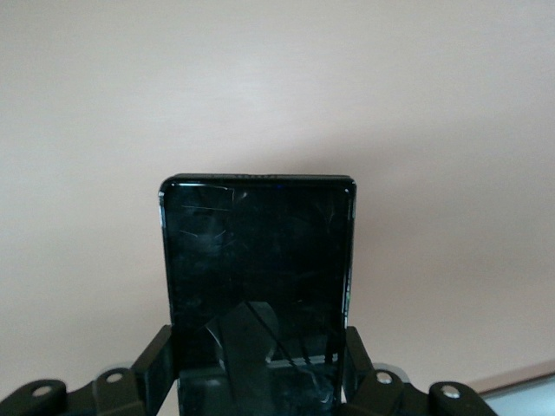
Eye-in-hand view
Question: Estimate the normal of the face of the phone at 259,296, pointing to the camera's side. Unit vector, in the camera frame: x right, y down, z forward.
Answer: x=-0.01, y=0.23, z=-0.97

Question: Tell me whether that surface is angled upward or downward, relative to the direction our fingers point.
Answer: down

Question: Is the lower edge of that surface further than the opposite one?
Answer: yes

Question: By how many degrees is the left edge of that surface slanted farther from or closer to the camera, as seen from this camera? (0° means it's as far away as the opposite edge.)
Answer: 4° farther

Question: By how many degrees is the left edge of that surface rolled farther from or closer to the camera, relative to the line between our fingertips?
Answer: 0°

